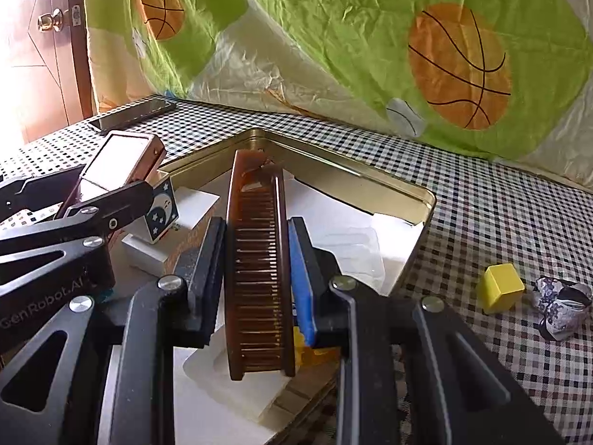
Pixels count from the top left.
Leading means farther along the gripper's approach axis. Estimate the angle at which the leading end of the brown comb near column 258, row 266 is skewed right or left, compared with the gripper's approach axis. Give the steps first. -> Ends: upper column 256, row 149; lower column 259, row 380
Axis, lower to upper (right, down, forward): (-0.08, -0.90, 0.43)
Fingers: (-0.13, -0.48, 0.87)
Result: 0 degrees
